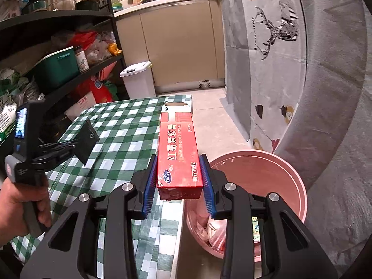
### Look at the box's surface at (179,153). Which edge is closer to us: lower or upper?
the lower edge

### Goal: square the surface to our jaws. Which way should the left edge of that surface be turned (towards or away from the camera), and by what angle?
turn it towards the camera by 1°

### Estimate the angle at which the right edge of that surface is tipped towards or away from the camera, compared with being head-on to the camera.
0°

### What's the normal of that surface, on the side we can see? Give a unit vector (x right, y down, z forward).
[0.03, -0.70, -0.71]

